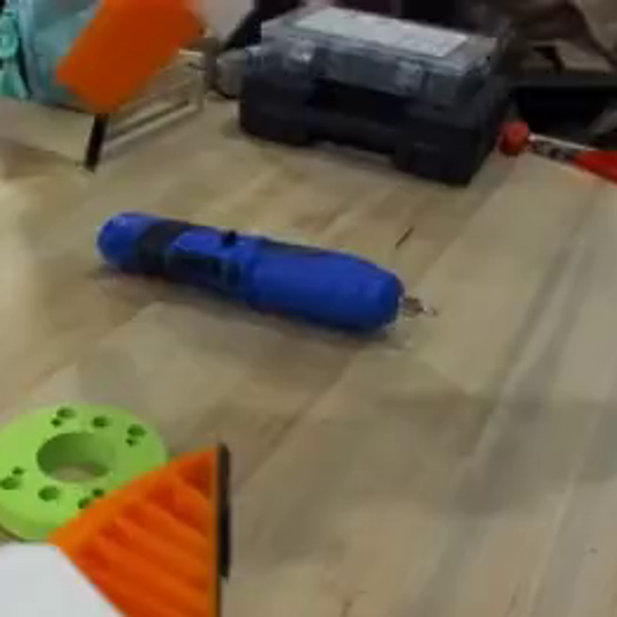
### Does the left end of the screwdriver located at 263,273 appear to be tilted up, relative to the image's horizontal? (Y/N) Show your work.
Ends: left 98,231; right 426,313
Result: Y

